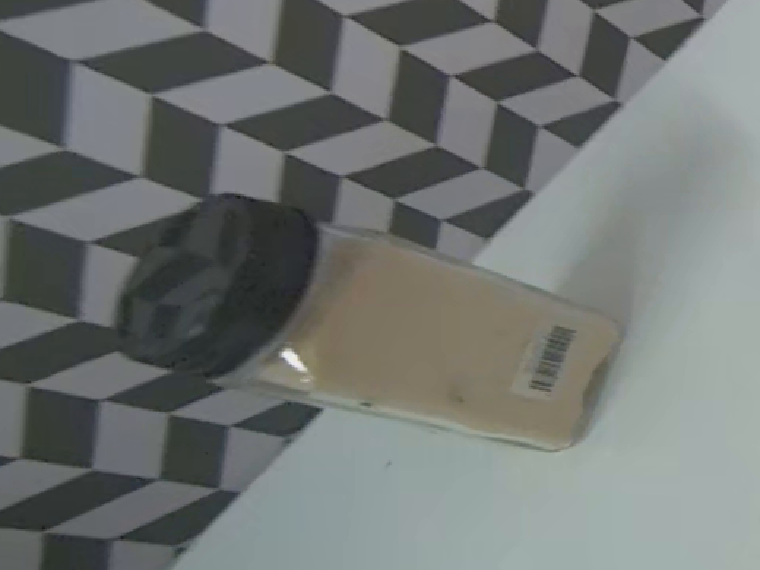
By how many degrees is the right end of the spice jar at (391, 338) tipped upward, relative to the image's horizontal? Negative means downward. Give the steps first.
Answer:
Ends: right (599, 394); left (130, 268)
Result: -15
